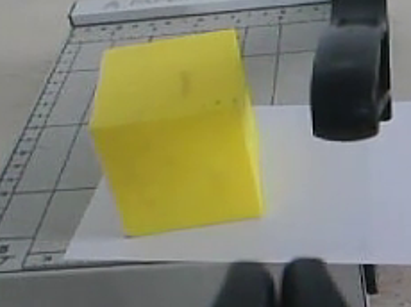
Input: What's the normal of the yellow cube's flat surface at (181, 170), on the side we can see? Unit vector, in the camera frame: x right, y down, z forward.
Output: [0.01, 0.63, -0.78]
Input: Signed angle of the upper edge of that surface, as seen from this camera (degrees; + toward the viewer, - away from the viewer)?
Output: 40
